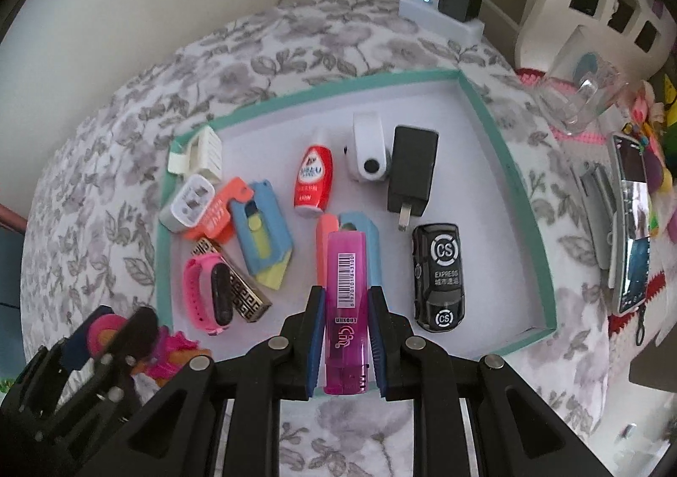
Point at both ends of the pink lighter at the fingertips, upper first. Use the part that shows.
(x=346, y=230) and (x=346, y=394)
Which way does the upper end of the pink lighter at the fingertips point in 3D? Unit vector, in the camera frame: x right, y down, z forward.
[0.01, -0.95, 0.31]
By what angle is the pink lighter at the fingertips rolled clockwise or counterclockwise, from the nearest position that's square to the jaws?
0 degrees
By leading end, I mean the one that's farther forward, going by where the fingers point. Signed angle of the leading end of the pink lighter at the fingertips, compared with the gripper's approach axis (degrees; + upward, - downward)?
54
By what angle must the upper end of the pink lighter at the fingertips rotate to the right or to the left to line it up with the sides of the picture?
0 degrees
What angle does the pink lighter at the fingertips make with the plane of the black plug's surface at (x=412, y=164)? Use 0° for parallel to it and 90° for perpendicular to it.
11 degrees
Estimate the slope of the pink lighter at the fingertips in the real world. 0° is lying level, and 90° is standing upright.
4 degrees
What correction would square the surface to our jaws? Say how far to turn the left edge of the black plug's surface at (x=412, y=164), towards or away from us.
turn it towards us by 8 degrees
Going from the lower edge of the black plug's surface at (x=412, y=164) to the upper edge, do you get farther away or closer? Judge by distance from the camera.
farther away
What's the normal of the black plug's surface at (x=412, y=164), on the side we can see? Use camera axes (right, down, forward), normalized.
[-0.15, -0.13, -0.98]
